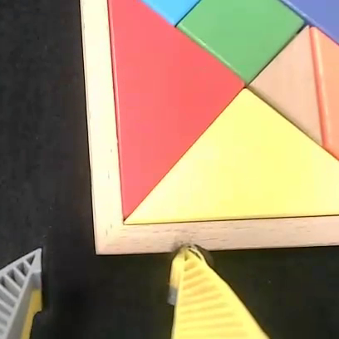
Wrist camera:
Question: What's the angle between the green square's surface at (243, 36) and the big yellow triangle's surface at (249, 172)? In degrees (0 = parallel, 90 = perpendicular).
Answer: 1°

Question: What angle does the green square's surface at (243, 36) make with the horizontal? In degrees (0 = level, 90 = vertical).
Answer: 1°

